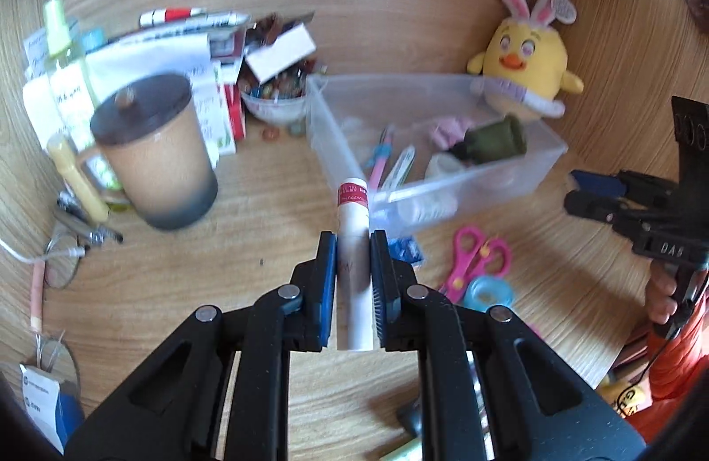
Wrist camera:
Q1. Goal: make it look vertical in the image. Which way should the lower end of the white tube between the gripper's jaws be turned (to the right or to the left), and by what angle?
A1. 0 degrees.

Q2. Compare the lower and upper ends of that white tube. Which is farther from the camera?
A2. Upper.

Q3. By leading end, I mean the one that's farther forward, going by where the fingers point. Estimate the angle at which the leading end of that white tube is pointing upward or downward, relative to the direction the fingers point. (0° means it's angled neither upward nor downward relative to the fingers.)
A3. Up by 40 degrees.

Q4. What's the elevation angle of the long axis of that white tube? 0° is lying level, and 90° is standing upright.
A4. 11 degrees.

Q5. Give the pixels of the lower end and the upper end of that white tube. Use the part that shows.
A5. (353, 350) and (354, 178)

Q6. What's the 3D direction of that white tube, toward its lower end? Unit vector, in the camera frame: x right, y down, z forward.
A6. x=0.00, y=0.92, z=-0.38

